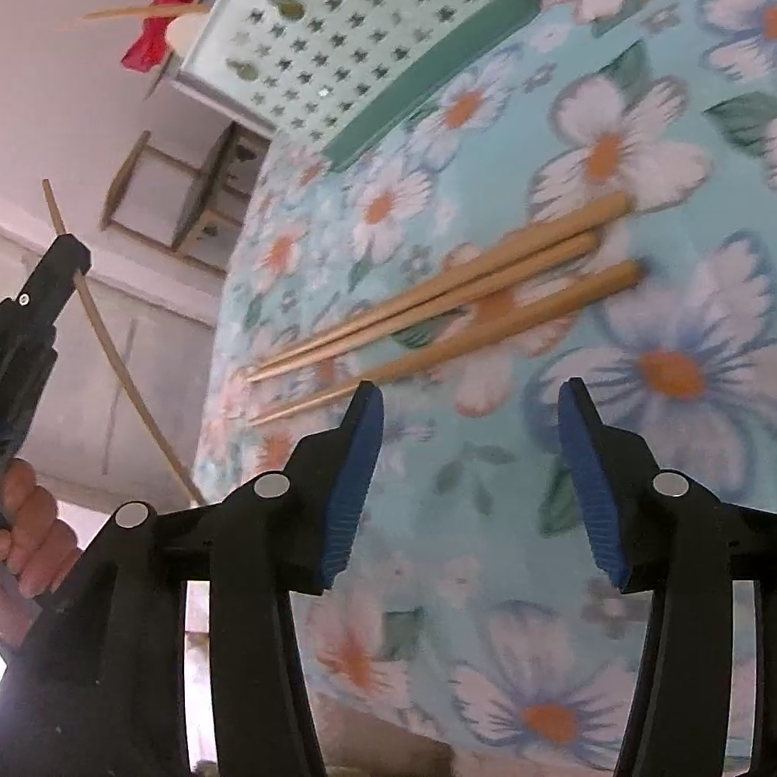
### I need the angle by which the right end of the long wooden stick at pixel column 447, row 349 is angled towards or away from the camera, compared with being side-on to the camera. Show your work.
Ends: right column 643, row 267; left column 249, row 424
Axis, left to right (right, down, forward): [0.62, -0.22, -0.76]
Result: towards by 52°

